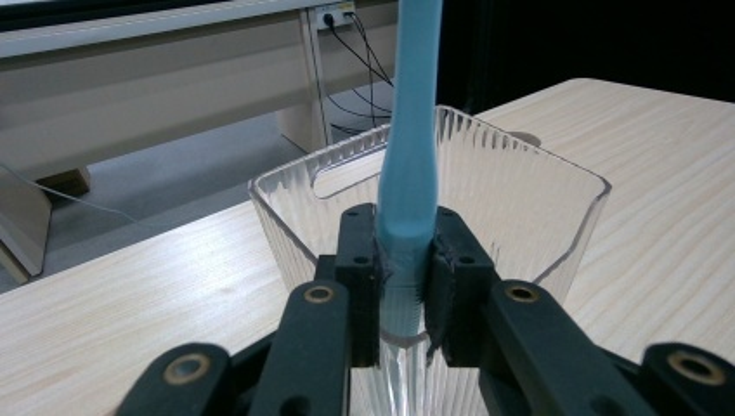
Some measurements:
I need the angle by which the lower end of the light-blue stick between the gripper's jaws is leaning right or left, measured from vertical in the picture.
4° left
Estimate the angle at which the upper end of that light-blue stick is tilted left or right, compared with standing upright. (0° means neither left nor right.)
6° right
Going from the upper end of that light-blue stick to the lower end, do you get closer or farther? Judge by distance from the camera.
Farther
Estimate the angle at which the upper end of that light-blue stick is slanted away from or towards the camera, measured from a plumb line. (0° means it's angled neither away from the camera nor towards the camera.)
14° away from the camera
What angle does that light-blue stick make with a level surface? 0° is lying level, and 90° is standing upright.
75°
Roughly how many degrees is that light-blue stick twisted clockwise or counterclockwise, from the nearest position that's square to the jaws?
2° clockwise
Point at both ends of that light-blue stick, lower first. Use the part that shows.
[397, 336] and [422, 0]
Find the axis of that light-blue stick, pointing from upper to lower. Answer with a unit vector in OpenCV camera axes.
[-0.03, 0.94, 0.34]
